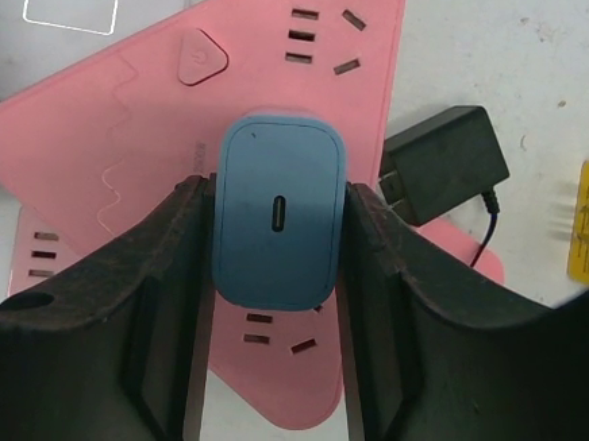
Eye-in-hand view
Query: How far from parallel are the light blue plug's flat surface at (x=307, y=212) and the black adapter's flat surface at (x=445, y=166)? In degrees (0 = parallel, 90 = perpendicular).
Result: 13°
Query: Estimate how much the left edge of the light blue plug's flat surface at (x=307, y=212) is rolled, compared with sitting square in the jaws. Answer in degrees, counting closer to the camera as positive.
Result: 2
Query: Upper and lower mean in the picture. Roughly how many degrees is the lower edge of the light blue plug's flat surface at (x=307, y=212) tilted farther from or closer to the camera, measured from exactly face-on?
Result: farther from the camera by 12°
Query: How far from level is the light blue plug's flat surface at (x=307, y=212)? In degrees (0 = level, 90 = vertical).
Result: 14°
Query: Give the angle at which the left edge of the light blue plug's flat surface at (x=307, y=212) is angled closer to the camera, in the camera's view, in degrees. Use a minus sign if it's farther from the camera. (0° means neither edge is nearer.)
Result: 5
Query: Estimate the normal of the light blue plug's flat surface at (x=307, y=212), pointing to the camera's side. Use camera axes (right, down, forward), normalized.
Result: (0.06, 0.22, -0.97)
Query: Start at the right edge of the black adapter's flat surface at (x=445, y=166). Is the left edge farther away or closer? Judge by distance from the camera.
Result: closer
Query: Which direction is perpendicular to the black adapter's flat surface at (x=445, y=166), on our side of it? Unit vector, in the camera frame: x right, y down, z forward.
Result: (0.28, 0.18, -0.94)
